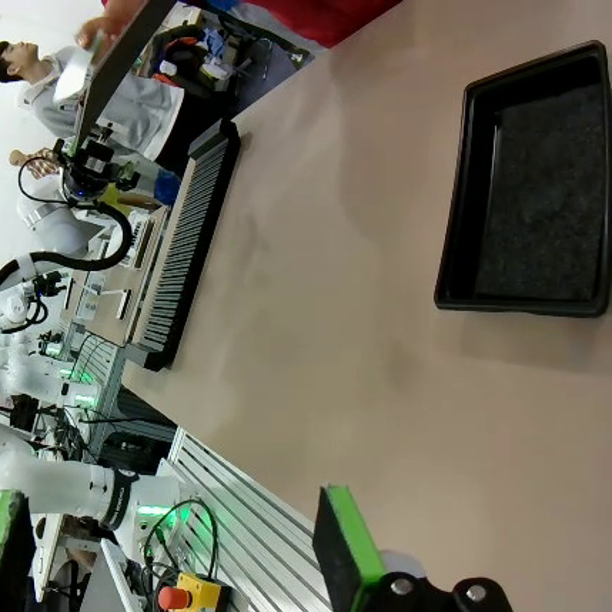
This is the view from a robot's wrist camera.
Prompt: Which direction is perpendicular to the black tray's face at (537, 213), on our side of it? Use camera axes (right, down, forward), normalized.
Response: x=-0.82, y=-0.33, z=-0.48

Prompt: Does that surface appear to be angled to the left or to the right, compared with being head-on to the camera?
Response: Left.

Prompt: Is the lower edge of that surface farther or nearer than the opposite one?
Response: Nearer.

